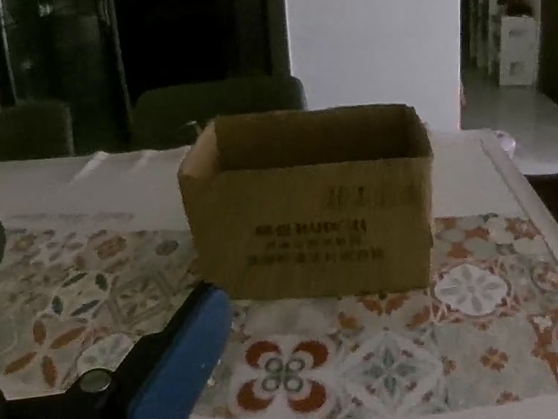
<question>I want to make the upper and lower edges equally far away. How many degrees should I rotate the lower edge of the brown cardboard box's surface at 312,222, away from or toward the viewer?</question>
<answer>Turn it toward the viewer by 34 degrees</answer>
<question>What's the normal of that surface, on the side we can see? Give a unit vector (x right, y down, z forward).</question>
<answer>x=-0.12, y=0.54, z=-0.83</answer>
